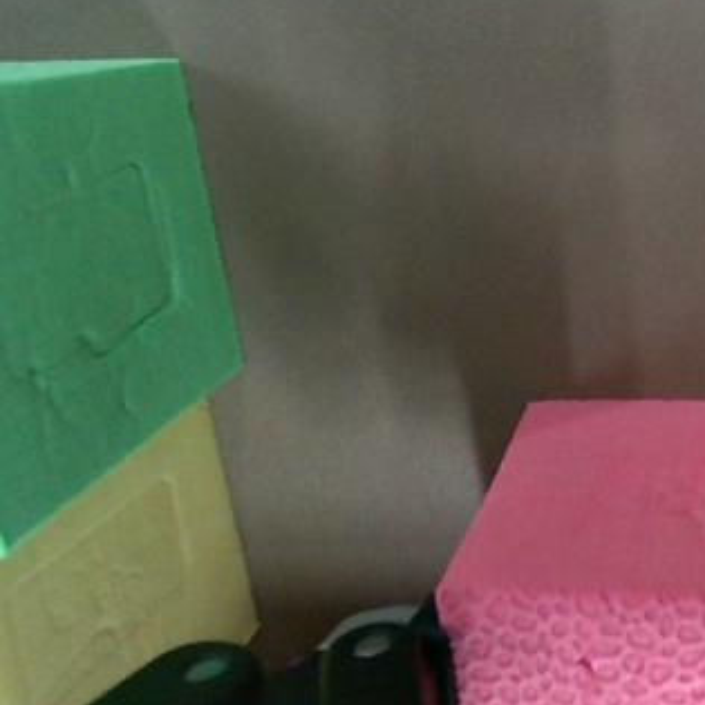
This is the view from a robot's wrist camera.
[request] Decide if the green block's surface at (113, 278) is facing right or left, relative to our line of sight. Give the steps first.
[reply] Normal (right, down, forward): (0.91, -0.02, -0.40)
Result: right
